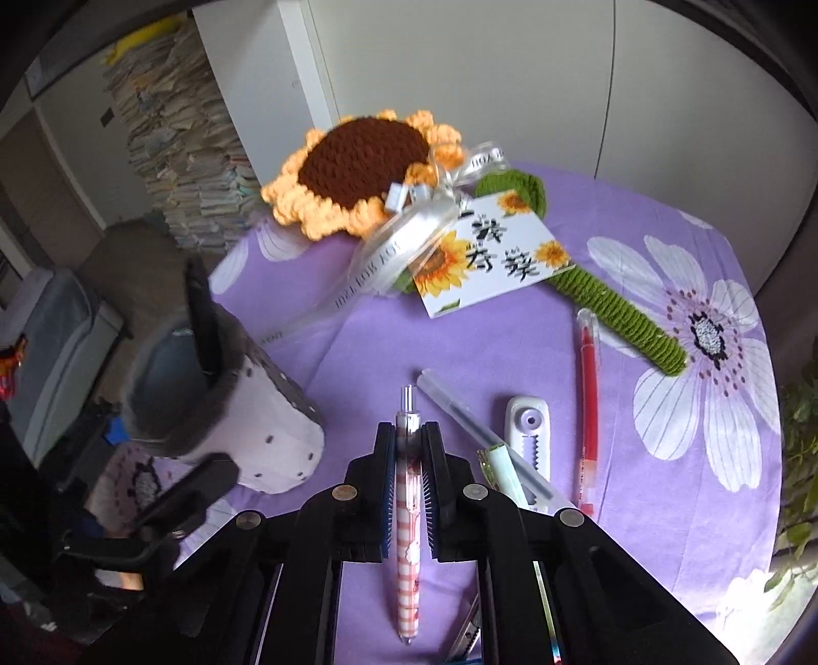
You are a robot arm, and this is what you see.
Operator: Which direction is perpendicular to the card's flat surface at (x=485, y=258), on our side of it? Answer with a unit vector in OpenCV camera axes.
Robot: x=-0.14, y=-0.43, z=-0.89
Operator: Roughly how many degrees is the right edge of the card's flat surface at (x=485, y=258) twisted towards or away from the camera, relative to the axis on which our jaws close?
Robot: Towards the camera by 9 degrees.
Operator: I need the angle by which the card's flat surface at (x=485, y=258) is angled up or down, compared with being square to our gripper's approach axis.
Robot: Up by 38 degrees.
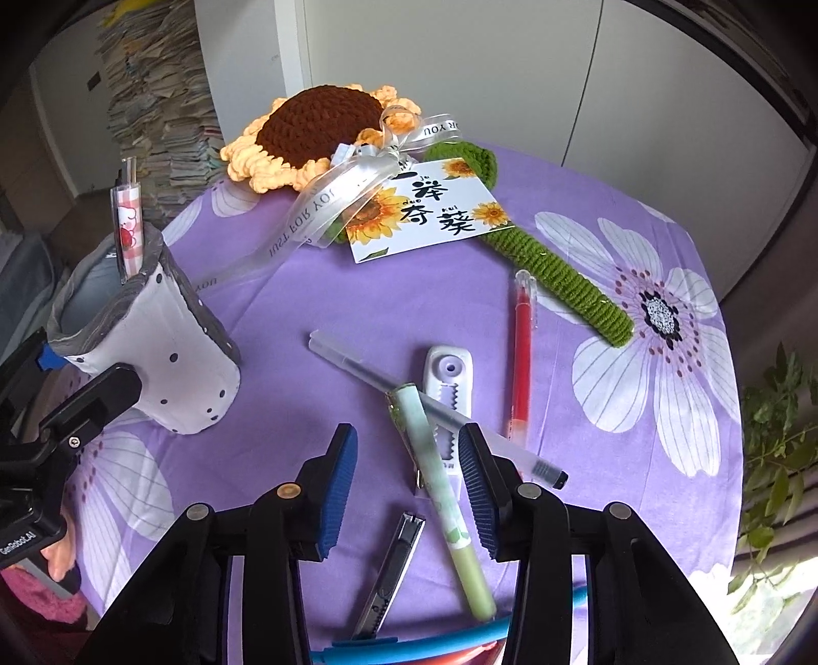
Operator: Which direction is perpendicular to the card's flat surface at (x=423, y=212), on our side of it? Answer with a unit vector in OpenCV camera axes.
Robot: x=0.00, y=-0.43, z=-0.91
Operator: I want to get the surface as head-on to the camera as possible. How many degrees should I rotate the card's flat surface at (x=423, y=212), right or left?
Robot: Turn it left by 3 degrees.
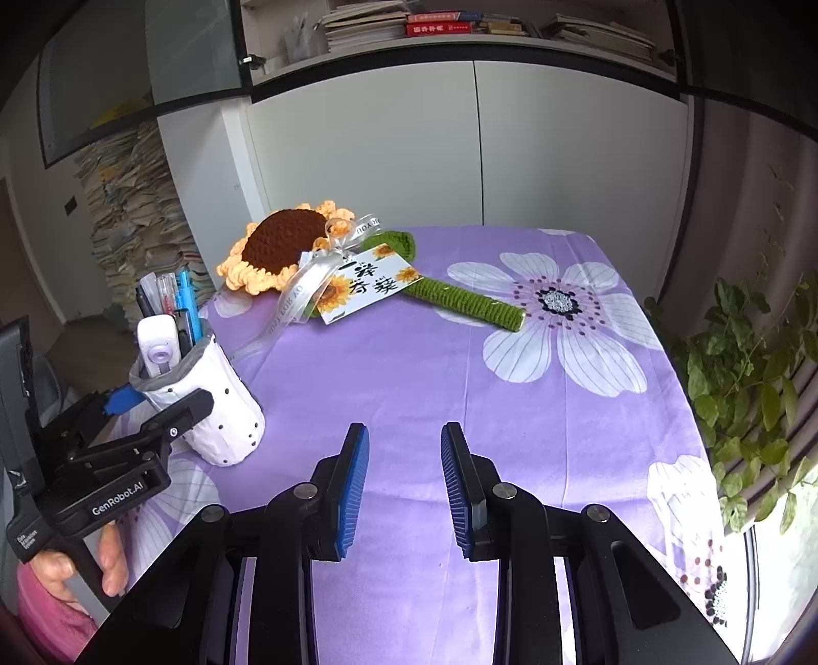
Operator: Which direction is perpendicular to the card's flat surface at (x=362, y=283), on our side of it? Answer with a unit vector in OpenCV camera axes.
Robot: x=-0.10, y=-0.66, z=-0.75
